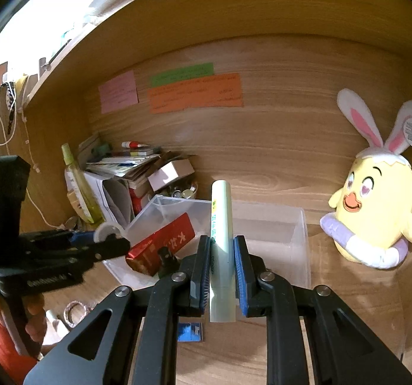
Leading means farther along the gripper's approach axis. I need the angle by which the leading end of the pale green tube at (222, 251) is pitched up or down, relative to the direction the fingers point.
38 degrees up
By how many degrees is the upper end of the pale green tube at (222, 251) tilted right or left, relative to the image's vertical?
1 degree left
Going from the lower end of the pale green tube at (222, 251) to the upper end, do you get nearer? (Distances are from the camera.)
no
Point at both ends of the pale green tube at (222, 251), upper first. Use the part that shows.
(221, 180) and (223, 322)
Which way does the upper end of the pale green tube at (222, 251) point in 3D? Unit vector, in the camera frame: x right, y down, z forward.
x=0.03, y=-0.79, z=0.61
